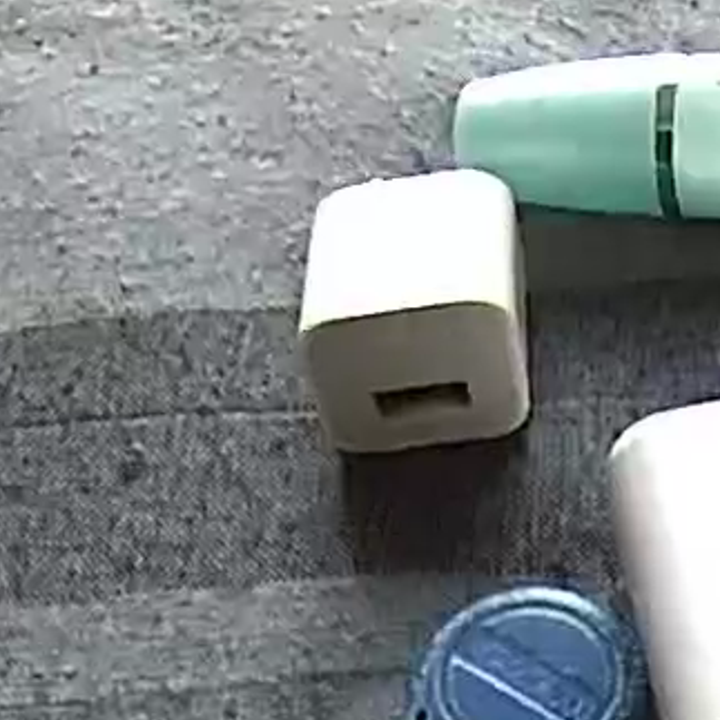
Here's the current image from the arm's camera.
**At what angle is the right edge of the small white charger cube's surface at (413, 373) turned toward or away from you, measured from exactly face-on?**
5 degrees toward

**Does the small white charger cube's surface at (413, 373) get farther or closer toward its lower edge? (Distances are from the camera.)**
farther

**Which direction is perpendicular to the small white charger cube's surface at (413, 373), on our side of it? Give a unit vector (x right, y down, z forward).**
(-0.09, 0.60, -0.79)

